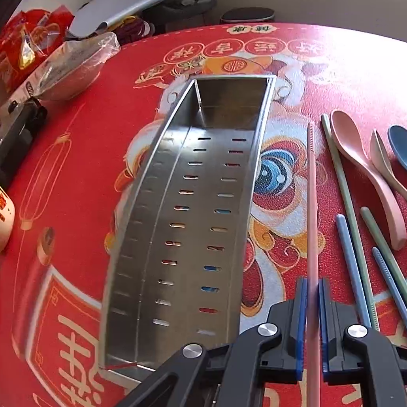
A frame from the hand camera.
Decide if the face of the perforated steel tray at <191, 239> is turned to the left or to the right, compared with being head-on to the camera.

left

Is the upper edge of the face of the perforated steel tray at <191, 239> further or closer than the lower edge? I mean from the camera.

further

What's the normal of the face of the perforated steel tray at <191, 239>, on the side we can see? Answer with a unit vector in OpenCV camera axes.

x=-0.26, y=-0.49, z=-0.83

